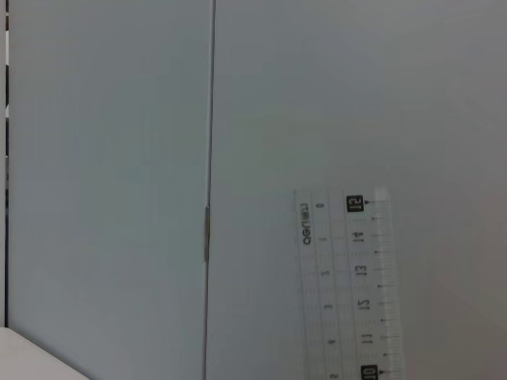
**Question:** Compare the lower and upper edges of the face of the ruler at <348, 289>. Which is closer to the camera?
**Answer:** Upper

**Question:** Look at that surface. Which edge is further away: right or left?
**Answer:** Left

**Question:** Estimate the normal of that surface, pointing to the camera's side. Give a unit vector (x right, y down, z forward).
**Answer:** [-0.68, 0.08, -0.73]

